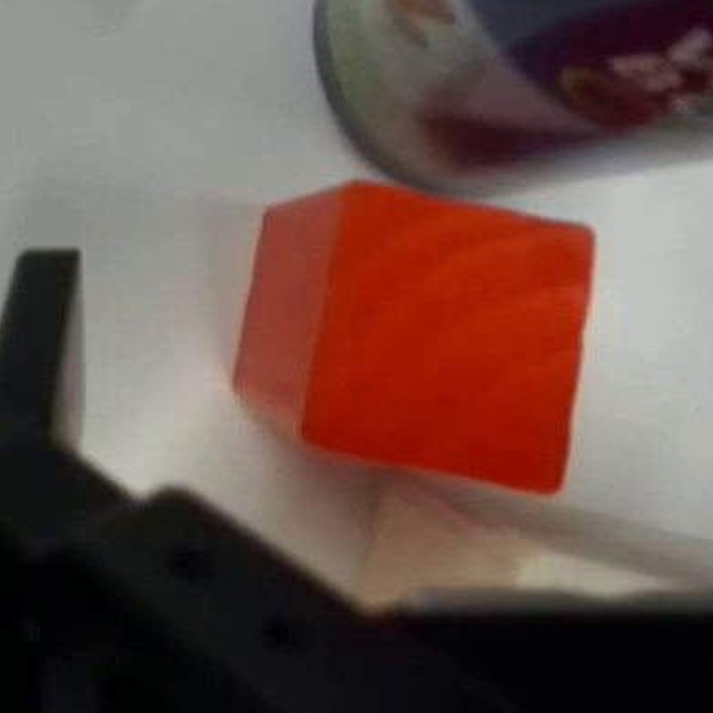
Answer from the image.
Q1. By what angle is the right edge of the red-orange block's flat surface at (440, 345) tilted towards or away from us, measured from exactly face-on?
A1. 11 degrees away

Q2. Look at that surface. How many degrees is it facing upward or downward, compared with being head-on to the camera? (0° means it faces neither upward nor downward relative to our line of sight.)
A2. 2 degrees down

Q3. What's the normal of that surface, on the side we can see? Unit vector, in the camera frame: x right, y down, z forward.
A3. [0.14, 0.05, -0.99]

